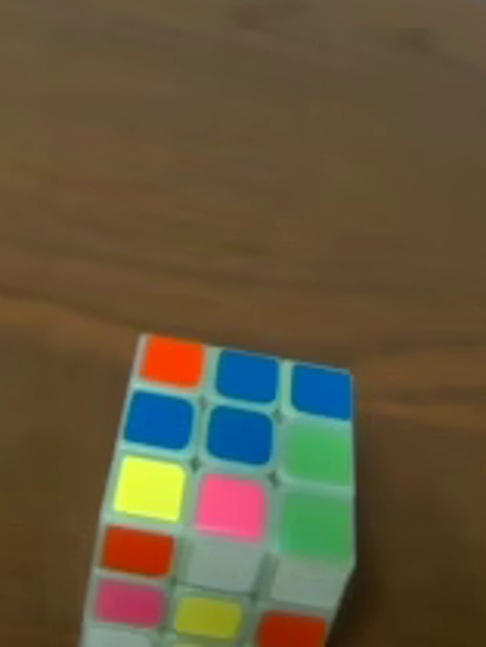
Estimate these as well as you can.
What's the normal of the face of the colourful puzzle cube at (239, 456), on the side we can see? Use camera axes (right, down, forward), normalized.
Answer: [0.17, -0.70, -0.69]
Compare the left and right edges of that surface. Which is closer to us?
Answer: Left.
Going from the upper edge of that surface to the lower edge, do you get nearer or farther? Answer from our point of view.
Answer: Nearer.
